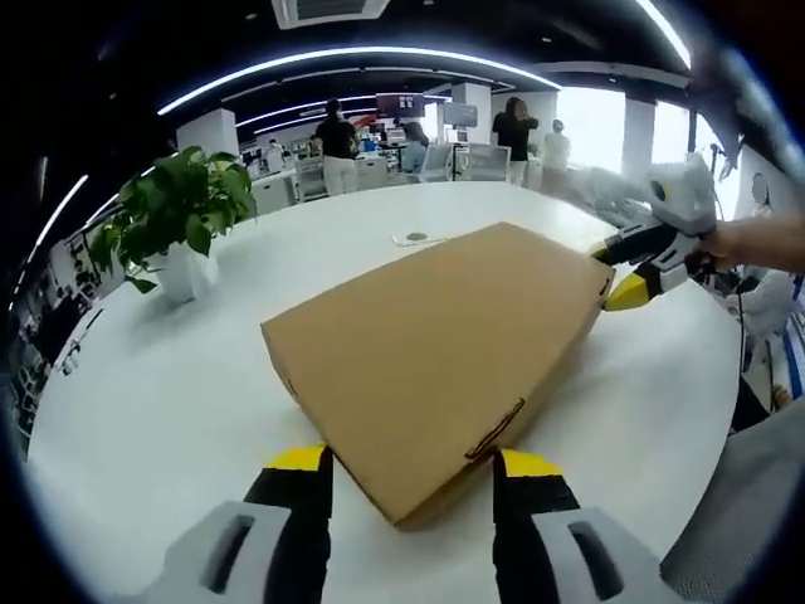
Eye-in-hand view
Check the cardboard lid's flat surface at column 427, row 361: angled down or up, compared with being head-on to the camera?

Up

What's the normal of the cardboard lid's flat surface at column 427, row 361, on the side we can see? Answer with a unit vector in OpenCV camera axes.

(-0.04, -0.80, -0.60)

